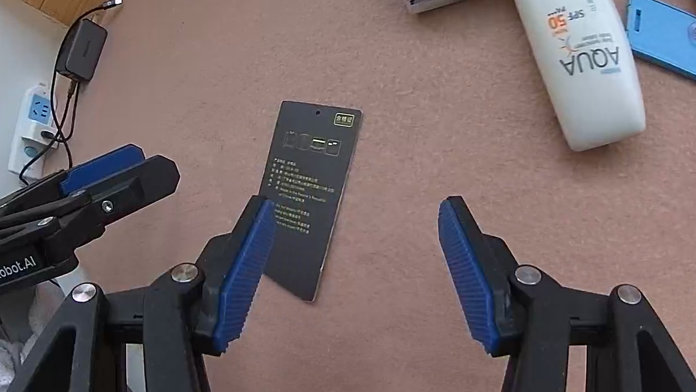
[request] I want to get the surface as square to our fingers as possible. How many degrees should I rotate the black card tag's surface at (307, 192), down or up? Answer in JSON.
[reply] {"turn": "down", "degrees": 35}
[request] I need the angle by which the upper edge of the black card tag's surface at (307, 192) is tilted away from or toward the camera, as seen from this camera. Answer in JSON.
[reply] {"direction": "away", "degrees": 8}
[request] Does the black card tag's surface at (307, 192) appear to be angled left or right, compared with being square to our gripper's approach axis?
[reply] Left.
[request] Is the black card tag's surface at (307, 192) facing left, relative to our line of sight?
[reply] Yep.
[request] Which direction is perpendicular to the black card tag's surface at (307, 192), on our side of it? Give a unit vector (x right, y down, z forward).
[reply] x=-0.41, y=-0.11, z=-0.90
